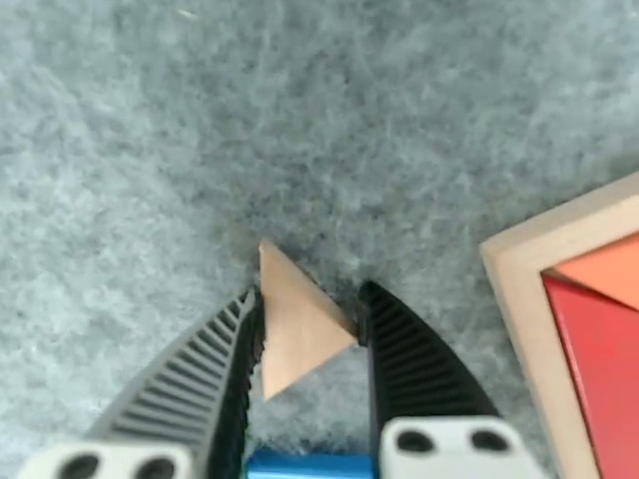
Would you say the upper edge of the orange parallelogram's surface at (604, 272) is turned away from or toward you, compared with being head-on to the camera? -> toward
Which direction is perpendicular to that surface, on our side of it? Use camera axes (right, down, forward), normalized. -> [0.04, 0.43, -0.90]
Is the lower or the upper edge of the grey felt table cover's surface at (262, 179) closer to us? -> upper
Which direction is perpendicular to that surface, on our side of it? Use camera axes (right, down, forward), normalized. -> [0.01, 0.43, -0.90]
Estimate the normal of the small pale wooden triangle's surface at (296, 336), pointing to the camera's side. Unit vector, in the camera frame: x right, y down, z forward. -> [-0.11, 0.35, -0.93]
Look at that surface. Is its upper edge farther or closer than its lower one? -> closer
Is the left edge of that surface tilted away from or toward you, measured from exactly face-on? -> away
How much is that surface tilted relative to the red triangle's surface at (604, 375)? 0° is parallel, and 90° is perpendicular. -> 12 deg
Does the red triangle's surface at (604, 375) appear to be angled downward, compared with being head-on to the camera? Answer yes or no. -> yes
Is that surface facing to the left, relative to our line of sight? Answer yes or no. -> no
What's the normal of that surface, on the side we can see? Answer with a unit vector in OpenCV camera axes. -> [0.07, 0.42, -0.90]
